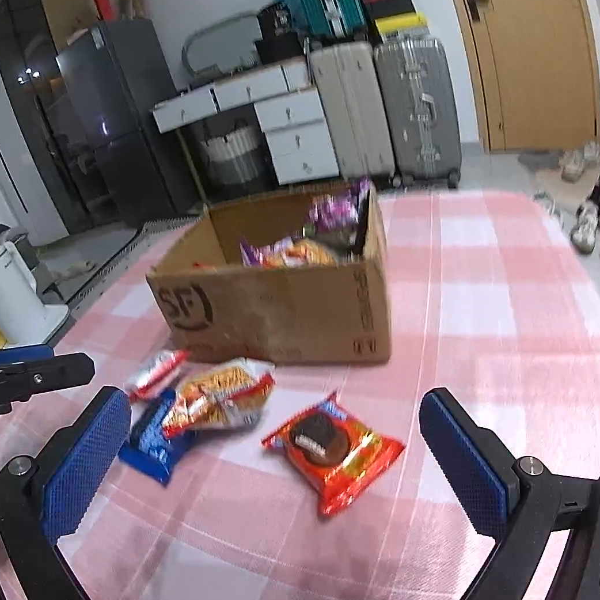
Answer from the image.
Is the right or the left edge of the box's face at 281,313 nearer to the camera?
Right.
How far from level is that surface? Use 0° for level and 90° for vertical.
90°.
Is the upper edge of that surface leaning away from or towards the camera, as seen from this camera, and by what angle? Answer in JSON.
{"direction": "towards", "degrees": 41}
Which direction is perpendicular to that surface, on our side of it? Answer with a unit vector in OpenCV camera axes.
(-0.18, 0.61, -0.77)
